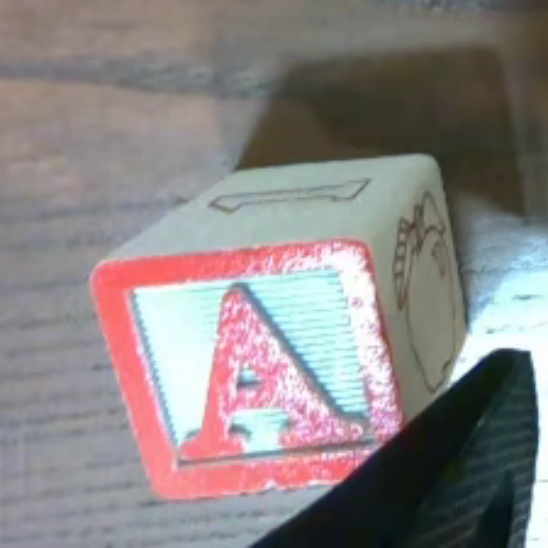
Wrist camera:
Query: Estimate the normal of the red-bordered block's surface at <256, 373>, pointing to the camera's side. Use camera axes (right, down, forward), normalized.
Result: x=-0.37, y=0.42, z=-0.83
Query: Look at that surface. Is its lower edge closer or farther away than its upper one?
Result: Farther away.
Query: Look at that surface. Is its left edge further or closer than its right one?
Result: Further.
